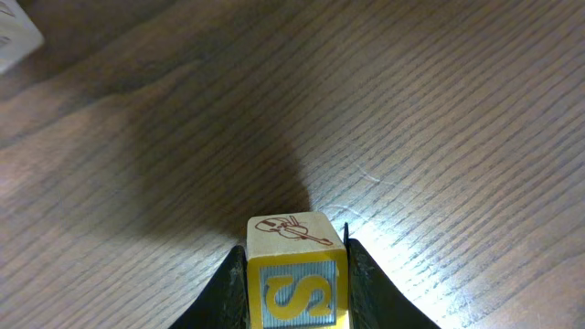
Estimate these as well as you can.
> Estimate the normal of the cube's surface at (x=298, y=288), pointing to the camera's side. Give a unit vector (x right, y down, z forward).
(0.11, 0.05, -0.99)
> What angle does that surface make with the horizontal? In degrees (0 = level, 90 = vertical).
4°
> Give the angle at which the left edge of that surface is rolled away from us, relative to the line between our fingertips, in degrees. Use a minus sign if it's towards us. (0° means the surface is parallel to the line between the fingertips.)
-6
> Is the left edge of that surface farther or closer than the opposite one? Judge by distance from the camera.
Closer
